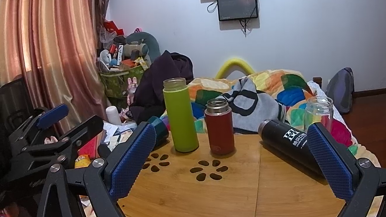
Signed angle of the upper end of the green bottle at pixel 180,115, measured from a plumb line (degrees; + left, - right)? 0
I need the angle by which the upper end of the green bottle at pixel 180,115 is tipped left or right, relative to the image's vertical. left by 11°
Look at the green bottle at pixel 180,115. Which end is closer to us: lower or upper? the upper end
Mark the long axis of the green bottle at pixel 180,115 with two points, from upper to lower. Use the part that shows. 173,78 and 188,152
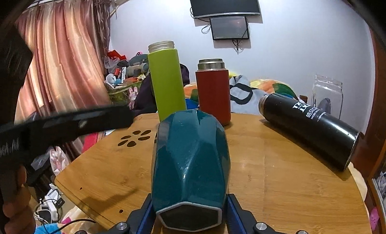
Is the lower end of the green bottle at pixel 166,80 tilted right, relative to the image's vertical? yes
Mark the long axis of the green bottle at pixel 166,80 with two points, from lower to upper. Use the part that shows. 173,119 and 160,41
